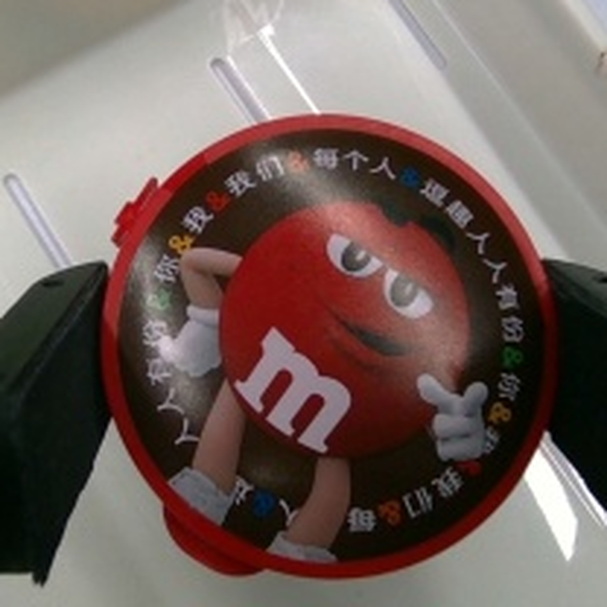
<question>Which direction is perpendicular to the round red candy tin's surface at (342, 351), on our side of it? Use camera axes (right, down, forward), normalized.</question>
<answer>[0.08, -0.06, -1.00]</answer>
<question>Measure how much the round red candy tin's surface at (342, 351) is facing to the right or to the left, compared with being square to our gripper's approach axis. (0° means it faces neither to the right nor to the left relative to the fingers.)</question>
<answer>0 degrees</answer>
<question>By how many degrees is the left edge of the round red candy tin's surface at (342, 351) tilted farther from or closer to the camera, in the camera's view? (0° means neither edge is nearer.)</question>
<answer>8 degrees closer</answer>
